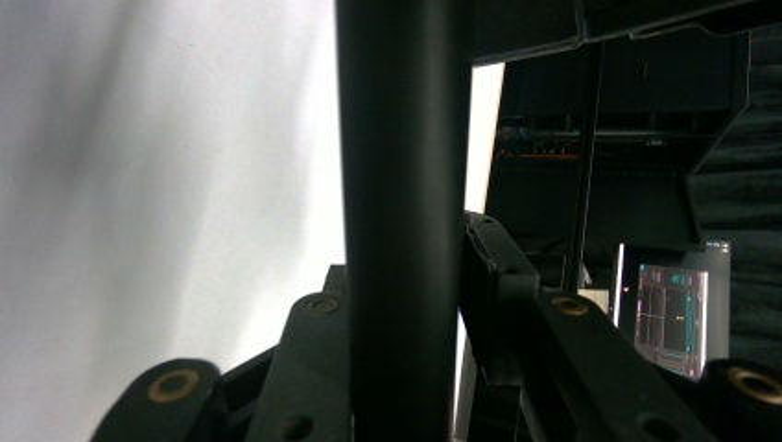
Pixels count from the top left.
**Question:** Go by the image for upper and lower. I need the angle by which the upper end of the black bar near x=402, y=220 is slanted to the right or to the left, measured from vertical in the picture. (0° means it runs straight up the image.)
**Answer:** Right by 1°.

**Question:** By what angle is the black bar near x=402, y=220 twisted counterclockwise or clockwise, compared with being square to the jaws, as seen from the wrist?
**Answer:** 0°.

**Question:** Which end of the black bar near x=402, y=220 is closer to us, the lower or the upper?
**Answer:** Upper.

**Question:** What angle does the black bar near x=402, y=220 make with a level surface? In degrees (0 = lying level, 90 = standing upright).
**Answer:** 2°.

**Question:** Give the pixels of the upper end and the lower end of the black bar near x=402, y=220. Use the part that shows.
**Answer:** x=406, y=0 and x=398, y=441

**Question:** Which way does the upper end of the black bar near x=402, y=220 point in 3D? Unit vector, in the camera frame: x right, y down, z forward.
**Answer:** (0.01, -0.96, -0.27)

